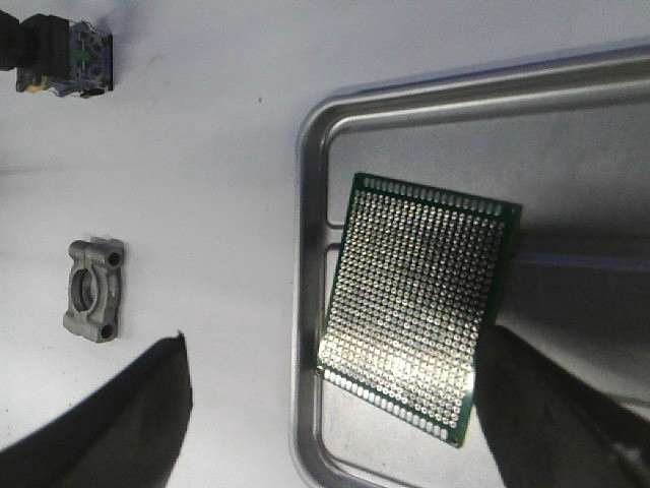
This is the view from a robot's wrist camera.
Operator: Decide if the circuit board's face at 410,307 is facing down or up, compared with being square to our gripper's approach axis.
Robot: up
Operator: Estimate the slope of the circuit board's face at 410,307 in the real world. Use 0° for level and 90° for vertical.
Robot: 1°
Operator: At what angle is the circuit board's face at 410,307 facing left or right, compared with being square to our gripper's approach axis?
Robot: 37° left
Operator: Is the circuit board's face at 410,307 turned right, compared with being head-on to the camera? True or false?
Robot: false
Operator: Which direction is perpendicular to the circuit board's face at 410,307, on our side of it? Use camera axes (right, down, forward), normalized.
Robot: (-0.58, 0.02, -0.81)
